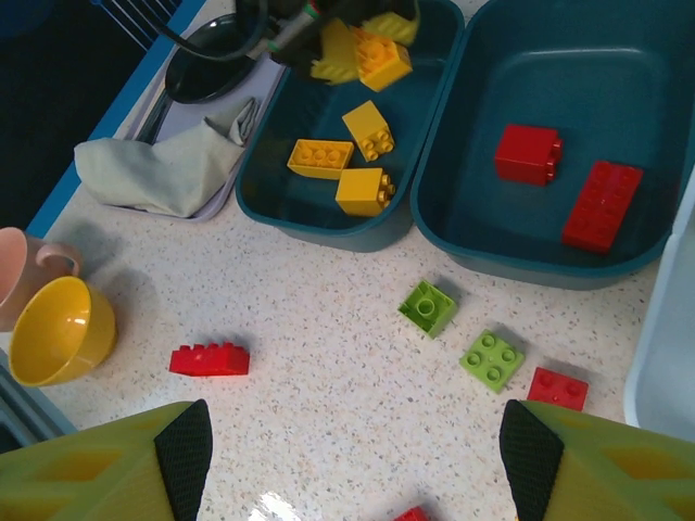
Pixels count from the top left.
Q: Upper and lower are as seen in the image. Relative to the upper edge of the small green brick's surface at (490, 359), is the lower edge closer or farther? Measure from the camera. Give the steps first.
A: Normal (right, down, forward): (-0.38, -0.39, -0.84)
Result: closer
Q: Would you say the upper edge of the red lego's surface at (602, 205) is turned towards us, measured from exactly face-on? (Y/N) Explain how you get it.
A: Normal (right, down, forward): (-0.42, -0.36, -0.83)
Result: N
